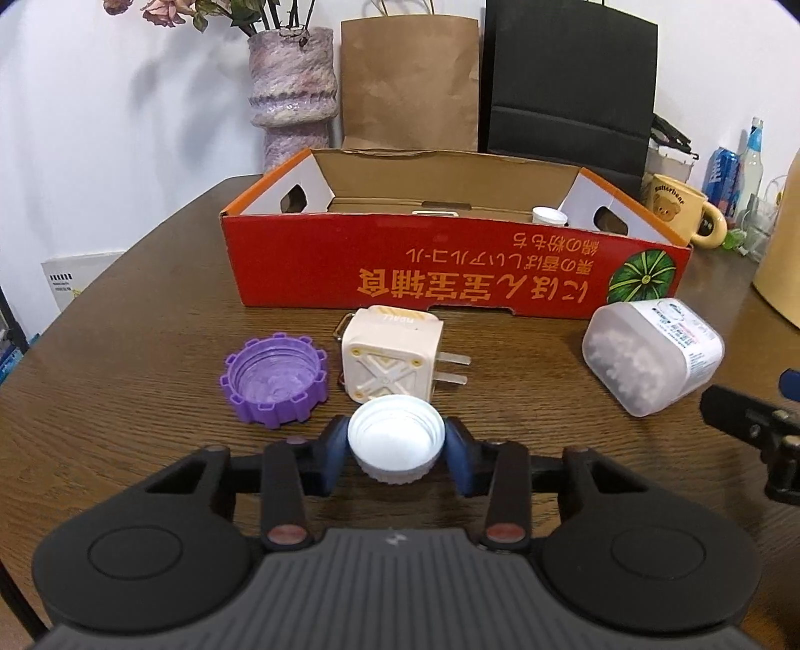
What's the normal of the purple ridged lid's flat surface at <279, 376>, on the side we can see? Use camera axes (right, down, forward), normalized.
[-0.05, -0.71, -0.70]

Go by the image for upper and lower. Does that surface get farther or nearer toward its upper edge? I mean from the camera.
farther

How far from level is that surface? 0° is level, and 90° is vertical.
8°

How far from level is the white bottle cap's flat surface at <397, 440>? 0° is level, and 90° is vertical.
21°

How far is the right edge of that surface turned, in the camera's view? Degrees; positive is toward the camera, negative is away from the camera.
-3

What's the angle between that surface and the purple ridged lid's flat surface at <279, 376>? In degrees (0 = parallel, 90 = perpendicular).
15°

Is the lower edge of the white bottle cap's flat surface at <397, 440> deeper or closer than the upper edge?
closer

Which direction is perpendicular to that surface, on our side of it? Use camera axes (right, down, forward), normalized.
[0.06, -0.53, -0.85]

